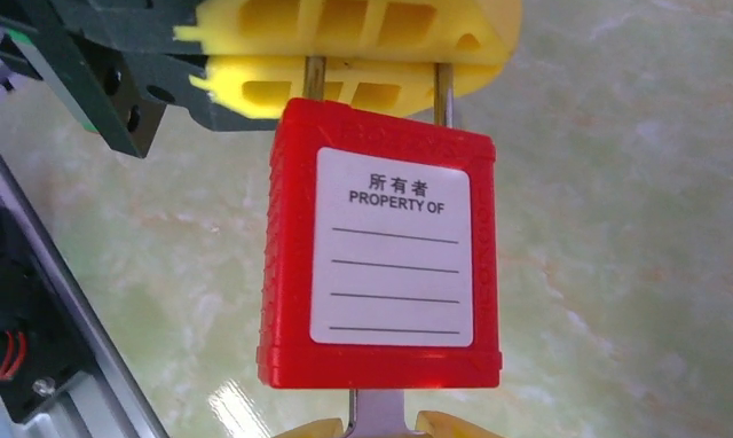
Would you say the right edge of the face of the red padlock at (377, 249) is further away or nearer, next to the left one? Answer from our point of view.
further away
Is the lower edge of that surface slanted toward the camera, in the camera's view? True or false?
true
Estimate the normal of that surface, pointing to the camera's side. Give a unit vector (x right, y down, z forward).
(0.25, -0.20, -0.95)
